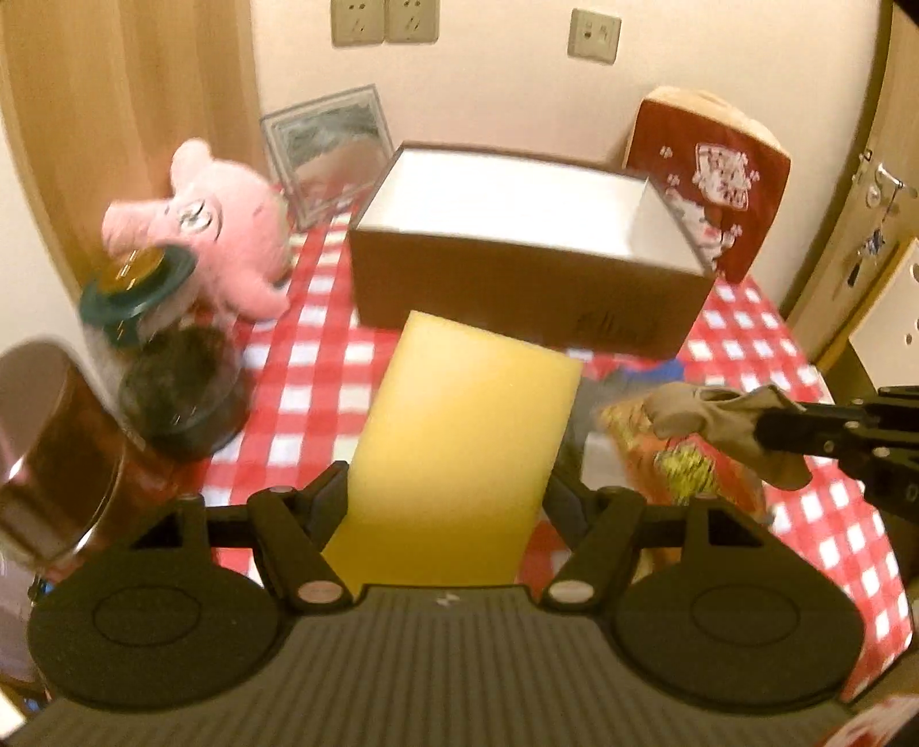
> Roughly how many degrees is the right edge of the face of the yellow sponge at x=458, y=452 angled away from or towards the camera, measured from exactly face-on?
0 deg
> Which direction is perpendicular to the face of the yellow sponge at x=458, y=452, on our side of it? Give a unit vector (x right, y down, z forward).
x=0.00, y=-0.17, z=-0.98
